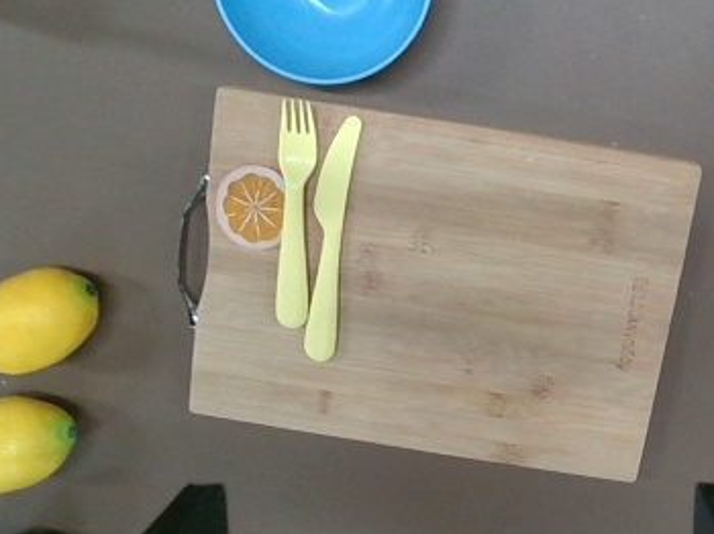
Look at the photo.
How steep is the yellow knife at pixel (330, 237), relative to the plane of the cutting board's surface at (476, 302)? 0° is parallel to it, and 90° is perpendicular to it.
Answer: 1 degree.
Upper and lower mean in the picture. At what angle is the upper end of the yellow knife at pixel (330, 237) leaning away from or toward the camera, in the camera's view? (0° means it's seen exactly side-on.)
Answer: 14 degrees toward.
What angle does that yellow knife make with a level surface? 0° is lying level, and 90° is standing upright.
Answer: 1 degree.
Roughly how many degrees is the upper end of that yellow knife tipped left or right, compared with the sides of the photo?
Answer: 5 degrees right.
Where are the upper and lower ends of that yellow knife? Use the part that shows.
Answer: (342, 115) and (319, 361)
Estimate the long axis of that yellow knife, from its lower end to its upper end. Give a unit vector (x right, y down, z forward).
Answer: x=0.09, y=-0.96, z=-0.27
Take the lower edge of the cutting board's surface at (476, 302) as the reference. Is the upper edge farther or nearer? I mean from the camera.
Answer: Nearer.
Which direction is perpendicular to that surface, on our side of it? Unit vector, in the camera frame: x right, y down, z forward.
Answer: x=-0.21, y=0.27, z=-0.94
